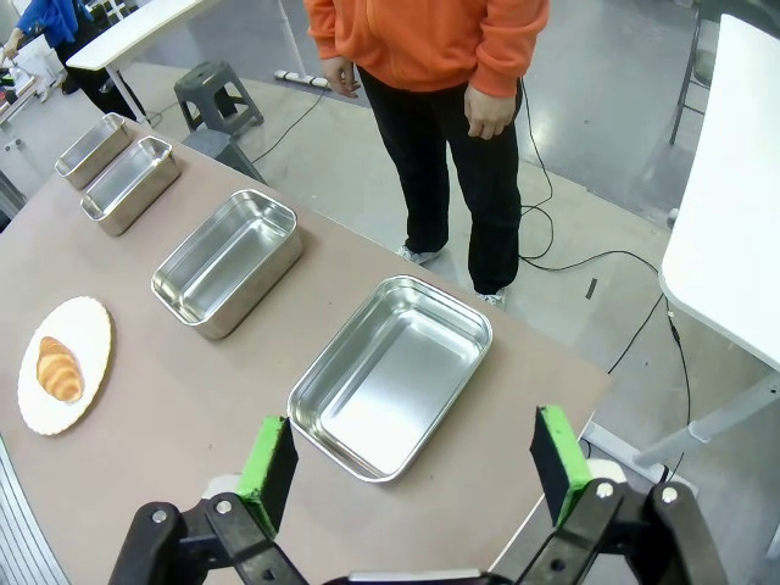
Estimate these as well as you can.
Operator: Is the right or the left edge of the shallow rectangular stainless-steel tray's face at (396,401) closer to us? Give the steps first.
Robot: Normal (right, down, forward): x=-0.16, y=-0.52, z=-0.84
Result: right
